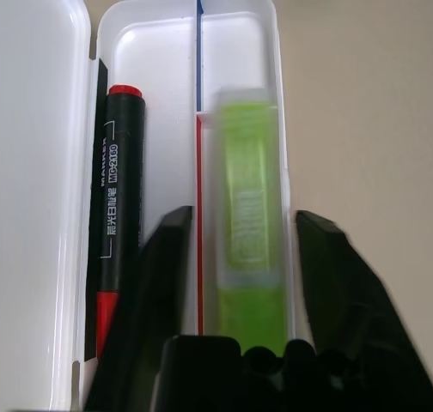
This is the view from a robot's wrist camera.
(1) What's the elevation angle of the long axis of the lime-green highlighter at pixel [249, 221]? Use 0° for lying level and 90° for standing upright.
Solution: 3°
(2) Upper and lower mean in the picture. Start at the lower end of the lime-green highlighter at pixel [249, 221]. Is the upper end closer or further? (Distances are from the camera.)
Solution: further
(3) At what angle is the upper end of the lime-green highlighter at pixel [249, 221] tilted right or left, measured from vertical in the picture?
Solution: left by 2°
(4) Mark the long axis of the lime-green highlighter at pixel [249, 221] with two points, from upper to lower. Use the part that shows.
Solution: [245, 91] and [252, 355]
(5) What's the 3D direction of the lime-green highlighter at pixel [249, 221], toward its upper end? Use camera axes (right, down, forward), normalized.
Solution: x=-0.01, y=-0.97, z=0.23
